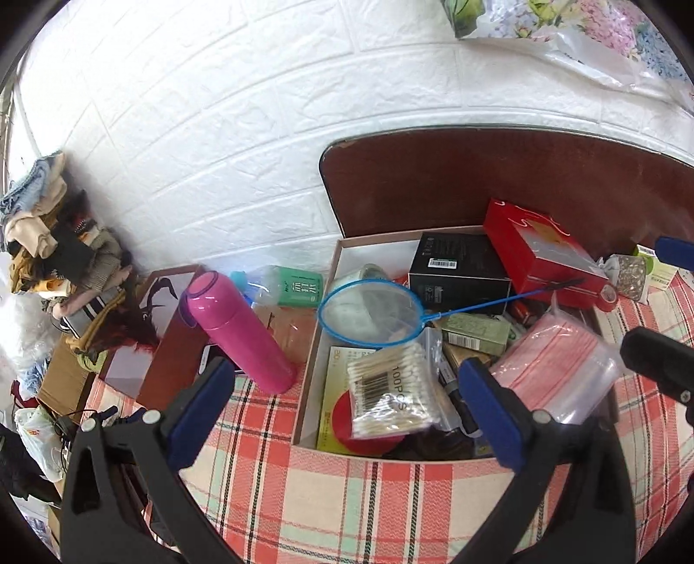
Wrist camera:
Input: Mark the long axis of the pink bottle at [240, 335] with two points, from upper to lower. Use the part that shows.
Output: [198, 276] and [286, 391]
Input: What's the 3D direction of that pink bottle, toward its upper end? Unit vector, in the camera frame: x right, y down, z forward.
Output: (-0.27, -0.77, -0.58)
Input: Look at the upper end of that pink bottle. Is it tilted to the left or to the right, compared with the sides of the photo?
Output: Left
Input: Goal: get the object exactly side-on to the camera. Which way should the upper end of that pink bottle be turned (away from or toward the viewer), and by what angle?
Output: Turn it away from the viewer by 37°
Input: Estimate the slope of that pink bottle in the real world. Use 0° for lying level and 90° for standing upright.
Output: 80°
